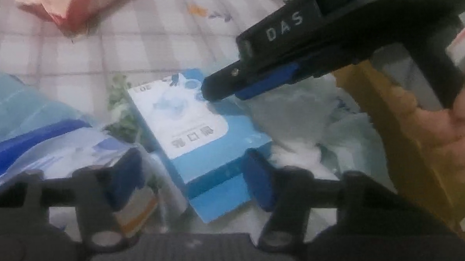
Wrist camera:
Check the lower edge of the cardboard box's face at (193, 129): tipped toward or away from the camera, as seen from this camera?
toward the camera

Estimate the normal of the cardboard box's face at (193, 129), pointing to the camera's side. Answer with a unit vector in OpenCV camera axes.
(0.08, -0.67, -0.74)

